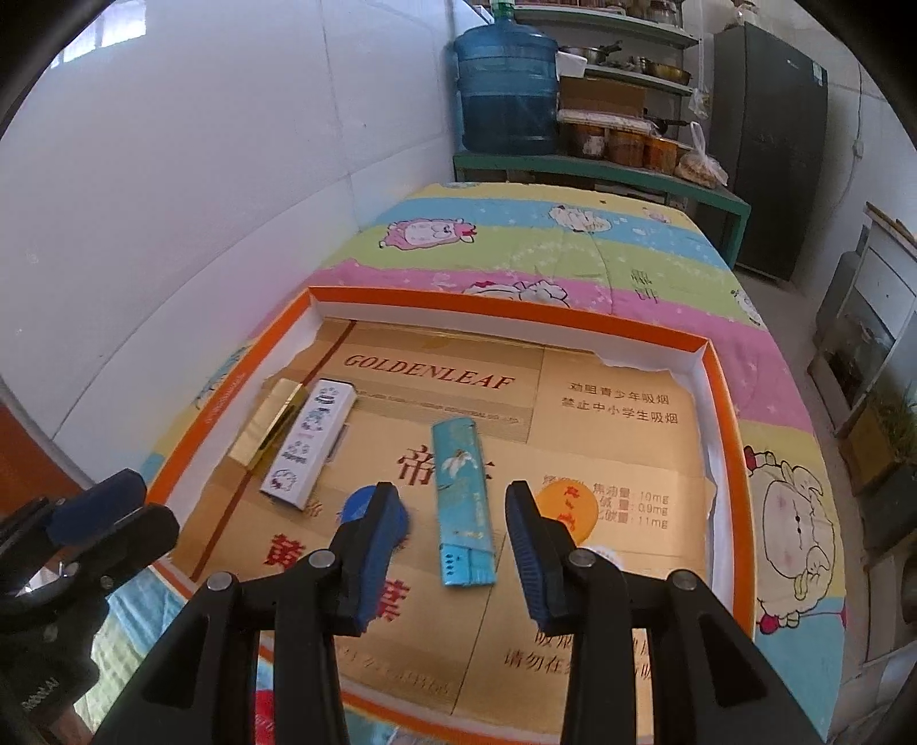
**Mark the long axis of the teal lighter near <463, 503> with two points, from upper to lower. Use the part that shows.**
<456, 417> and <469, 588>

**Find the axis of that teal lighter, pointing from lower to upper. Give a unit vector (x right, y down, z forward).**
[-0.07, -0.74, 0.67]

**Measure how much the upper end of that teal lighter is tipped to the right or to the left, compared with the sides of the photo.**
5° to the left.

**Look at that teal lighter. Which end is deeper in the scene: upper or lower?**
The upper end.

